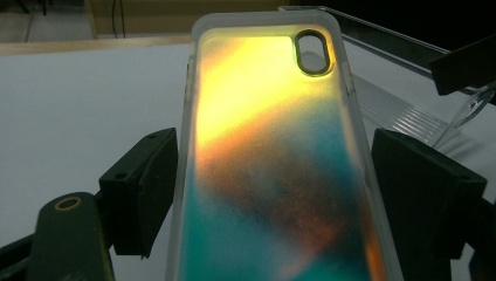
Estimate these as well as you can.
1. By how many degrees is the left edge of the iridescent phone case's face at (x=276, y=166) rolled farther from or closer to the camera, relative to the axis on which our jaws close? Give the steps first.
Normal (right, down, forward): [-0.02, -0.45, -0.89]
Line between the fingertips: [1.00, 0.01, 0.00]
Result: 1 degree farther from the camera
